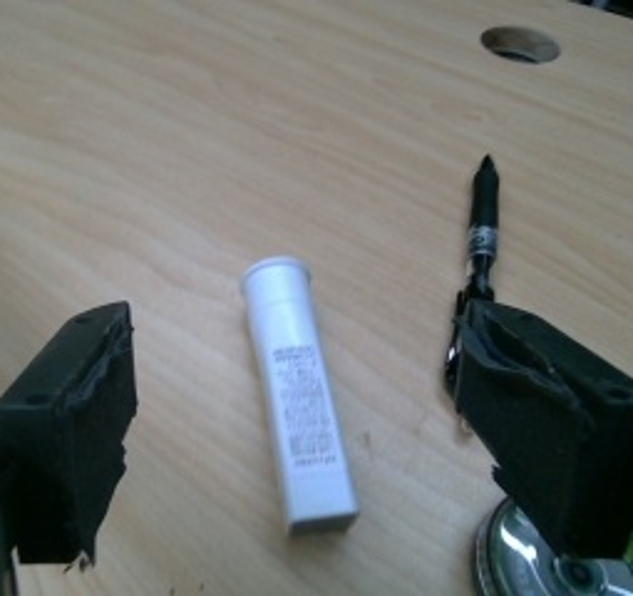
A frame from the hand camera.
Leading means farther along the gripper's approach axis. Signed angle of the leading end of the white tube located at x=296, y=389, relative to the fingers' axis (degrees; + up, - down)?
35
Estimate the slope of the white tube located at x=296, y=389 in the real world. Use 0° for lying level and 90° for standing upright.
2 degrees
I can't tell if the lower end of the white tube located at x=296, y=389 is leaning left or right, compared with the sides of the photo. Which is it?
right
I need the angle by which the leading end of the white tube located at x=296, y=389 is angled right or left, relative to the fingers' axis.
left by 10 degrees
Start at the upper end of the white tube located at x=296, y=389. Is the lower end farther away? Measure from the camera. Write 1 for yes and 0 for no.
0
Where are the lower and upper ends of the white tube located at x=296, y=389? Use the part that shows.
x=325, y=531 and x=268, y=259
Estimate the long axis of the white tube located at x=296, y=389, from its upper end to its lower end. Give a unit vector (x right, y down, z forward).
x=0.21, y=0.80, z=-0.57
